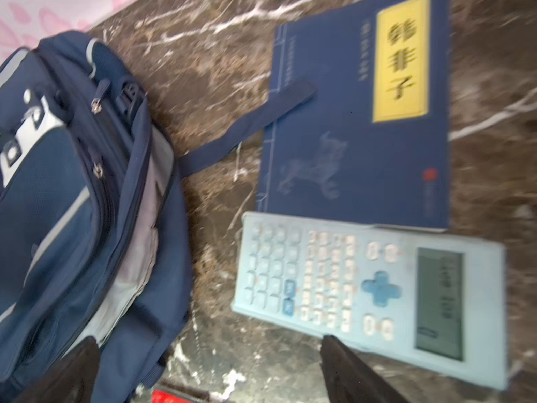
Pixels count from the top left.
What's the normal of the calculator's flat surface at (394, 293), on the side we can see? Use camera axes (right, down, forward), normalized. [-0.16, -0.19, -0.97]
